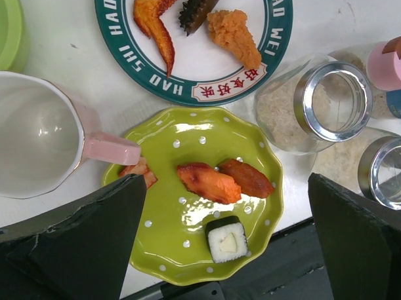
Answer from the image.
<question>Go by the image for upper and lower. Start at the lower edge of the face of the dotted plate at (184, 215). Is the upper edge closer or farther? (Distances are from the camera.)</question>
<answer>closer</answer>
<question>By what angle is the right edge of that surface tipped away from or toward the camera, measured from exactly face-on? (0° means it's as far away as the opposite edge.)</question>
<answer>5° away</answer>
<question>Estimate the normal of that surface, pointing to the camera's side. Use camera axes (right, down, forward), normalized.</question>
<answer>[0.13, 0.10, -0.99]</answer>
